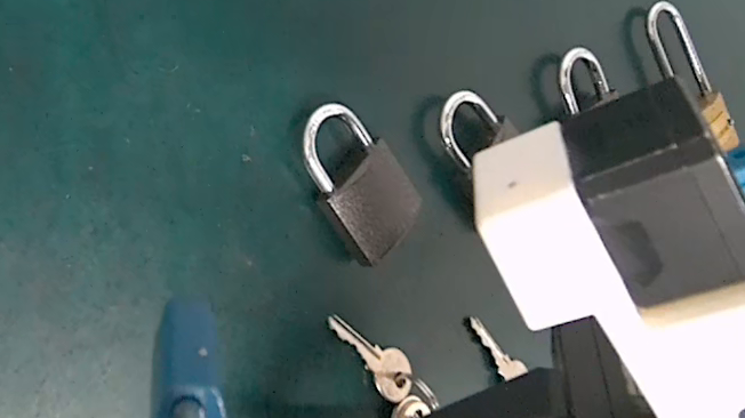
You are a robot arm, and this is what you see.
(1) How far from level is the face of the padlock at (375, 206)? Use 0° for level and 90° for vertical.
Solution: 4°.
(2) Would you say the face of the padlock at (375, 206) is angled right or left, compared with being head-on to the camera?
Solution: Right.
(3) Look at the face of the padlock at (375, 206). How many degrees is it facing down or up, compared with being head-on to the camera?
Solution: Down by 5°.
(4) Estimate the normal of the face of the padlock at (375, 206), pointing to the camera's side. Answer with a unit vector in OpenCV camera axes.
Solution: (0.64, 0.07, -0.76)
